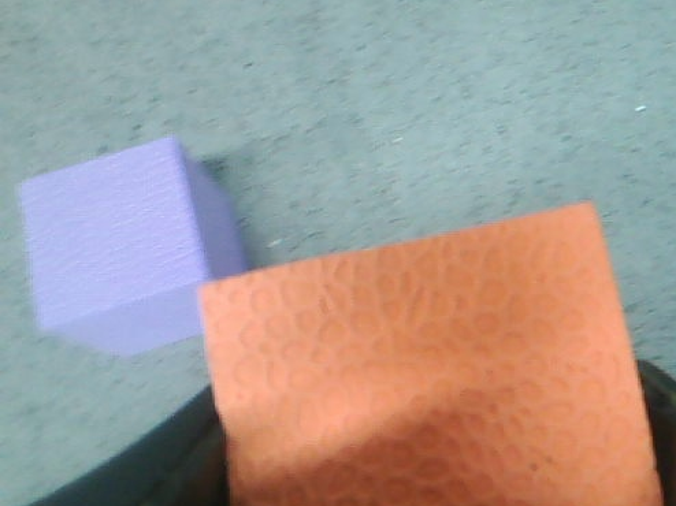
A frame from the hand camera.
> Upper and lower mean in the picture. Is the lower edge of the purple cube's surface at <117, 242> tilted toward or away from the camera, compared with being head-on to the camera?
toward the camera
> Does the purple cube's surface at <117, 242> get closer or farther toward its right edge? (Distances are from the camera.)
closer
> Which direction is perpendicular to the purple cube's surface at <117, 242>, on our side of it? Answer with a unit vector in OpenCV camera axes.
(-0.21, -0.30, -0.93)
